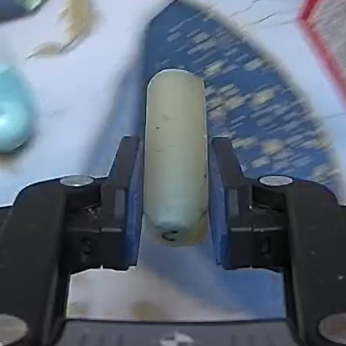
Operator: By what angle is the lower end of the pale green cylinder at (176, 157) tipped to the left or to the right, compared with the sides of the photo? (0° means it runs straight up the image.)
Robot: 1 degree left
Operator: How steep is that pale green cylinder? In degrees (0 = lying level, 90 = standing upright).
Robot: 3 degrees
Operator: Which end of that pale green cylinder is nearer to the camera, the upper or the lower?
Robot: lower
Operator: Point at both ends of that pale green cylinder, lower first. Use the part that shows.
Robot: (174, 245) and (177, 68)
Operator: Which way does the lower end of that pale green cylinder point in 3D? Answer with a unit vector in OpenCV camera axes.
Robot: [-0.02, 0.91, -0.42]
